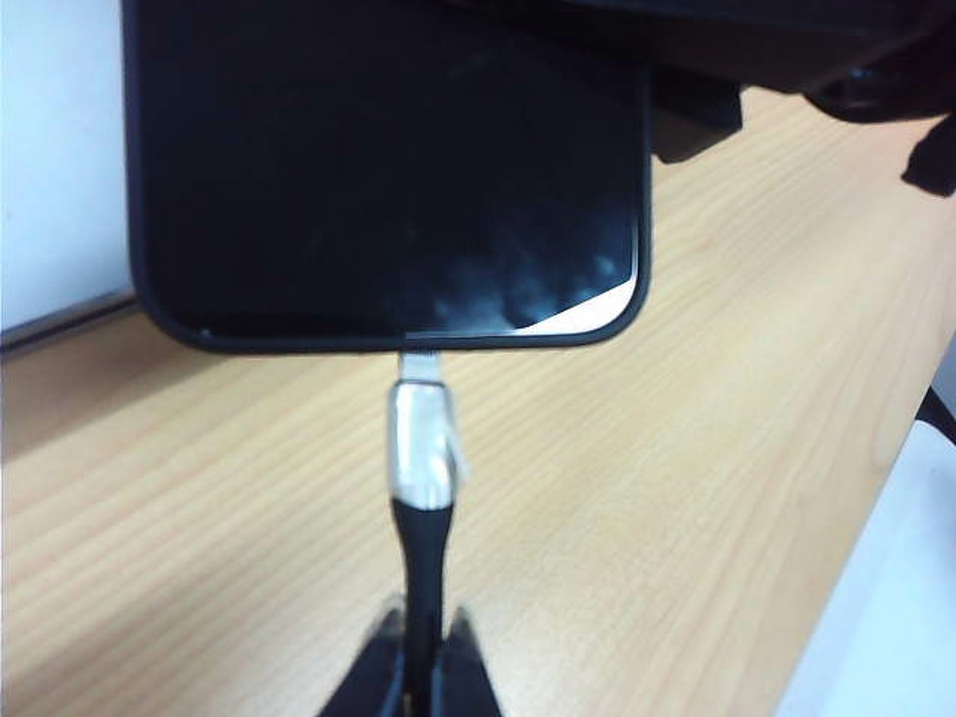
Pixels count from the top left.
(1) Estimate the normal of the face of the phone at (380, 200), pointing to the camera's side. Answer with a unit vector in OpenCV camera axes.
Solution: [0.18, -0.02, -0.98]
